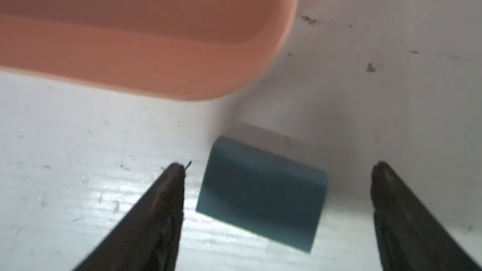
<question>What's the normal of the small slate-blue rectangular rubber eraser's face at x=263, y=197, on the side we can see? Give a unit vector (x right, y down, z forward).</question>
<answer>[-0.19, 0.25, -0.95]</answer>
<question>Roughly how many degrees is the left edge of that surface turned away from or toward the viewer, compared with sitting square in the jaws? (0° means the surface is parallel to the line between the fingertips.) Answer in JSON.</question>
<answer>{"direction": "away", "degrees": 3}</answer>
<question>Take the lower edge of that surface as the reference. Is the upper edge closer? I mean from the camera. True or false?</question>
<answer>True</answer>
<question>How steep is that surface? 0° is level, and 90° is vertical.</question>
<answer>6°</answer>
